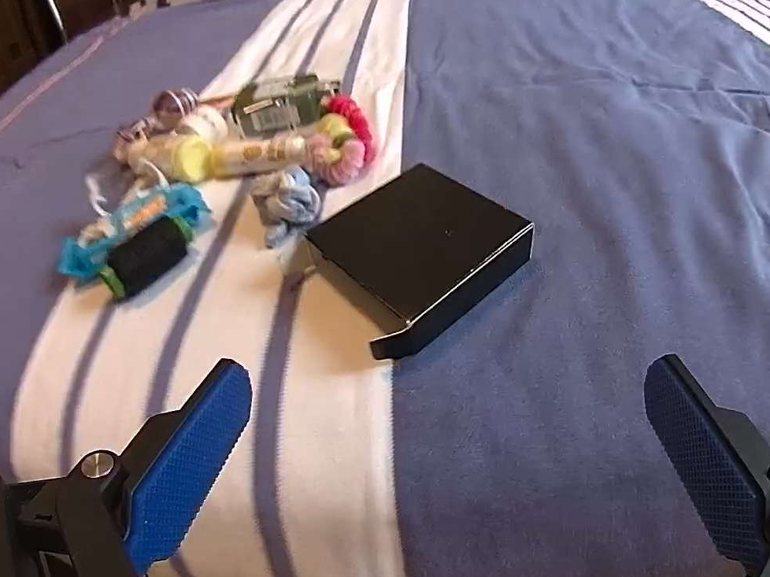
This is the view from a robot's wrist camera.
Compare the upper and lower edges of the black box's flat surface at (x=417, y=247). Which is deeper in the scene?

Upper.

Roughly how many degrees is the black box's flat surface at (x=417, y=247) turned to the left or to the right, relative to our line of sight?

9° left.

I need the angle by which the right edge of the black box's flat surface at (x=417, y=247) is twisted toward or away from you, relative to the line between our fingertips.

4° toward.

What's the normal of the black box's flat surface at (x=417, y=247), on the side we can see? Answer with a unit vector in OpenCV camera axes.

(-0.16, -0.64, -0.76)

